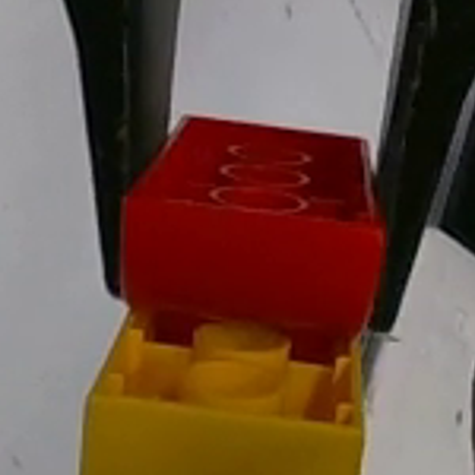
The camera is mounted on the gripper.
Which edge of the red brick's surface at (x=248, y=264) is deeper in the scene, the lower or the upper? the lower edge
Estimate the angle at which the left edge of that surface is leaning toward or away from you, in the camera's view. away from me by 4 deg
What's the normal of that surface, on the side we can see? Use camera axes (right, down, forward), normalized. (-0.07, 0.39, -0.92)
